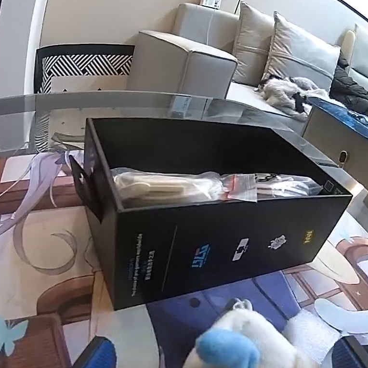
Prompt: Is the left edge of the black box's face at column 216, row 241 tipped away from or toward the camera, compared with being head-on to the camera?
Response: toward the camera

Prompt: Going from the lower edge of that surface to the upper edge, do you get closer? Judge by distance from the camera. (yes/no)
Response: yes

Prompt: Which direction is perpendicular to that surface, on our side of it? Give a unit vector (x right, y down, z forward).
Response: x=0.38, y=0.53, z=-0.75

